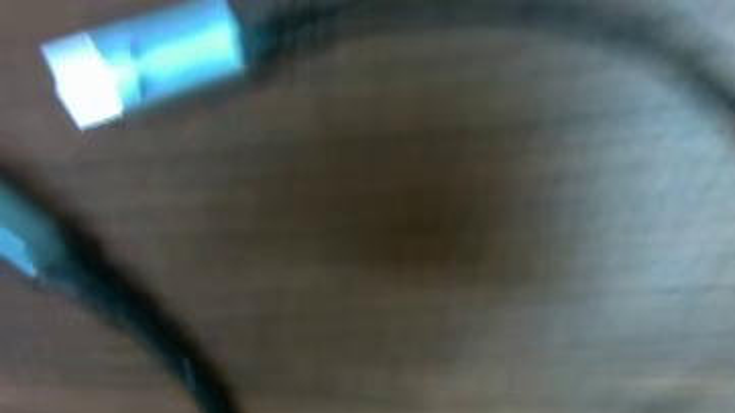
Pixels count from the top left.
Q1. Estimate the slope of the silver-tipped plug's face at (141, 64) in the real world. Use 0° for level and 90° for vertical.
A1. 0°

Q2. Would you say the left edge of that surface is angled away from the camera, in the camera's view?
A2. Yes

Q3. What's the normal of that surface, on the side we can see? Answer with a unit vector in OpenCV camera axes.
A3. x=-0.24, y=0.05, z=-0.97

